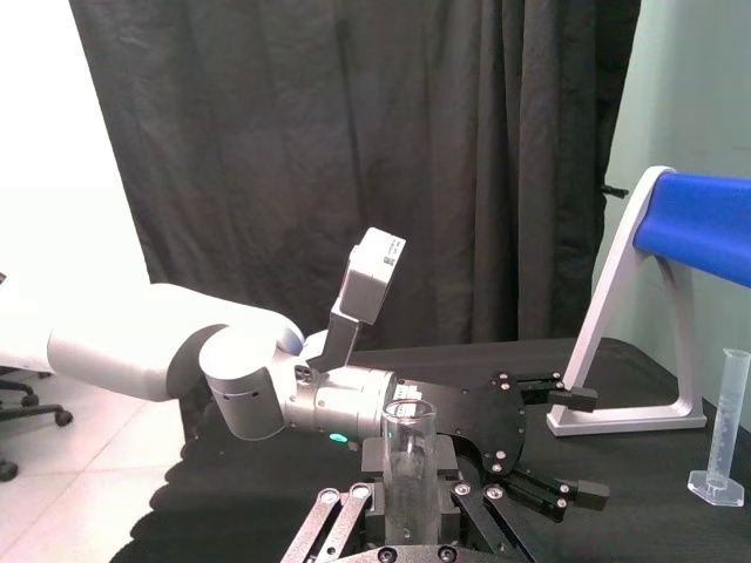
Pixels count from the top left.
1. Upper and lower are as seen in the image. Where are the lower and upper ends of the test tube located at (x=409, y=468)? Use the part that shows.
(x=414, y=544) and (x=406, y=399)
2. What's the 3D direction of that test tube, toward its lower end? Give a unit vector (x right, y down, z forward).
[0.05, 0.98, -0.20]
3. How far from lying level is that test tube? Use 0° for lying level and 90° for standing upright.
61 degrees
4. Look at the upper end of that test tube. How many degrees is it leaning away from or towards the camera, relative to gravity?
away by 29 degrees
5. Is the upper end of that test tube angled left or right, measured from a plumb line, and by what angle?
left by 1 degree
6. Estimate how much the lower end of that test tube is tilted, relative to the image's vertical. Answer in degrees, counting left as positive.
-3
